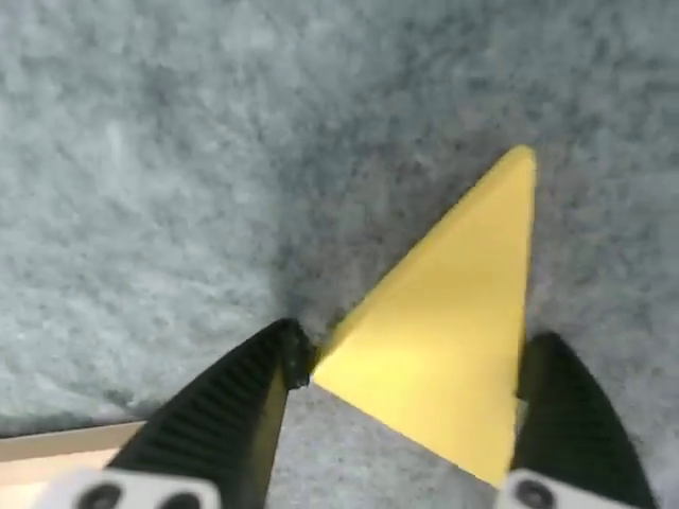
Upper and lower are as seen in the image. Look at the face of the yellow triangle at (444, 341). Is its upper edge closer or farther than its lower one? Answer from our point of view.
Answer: closer
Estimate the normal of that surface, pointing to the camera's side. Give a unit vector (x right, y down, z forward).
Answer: (-0.06, 0.49, -0.87)
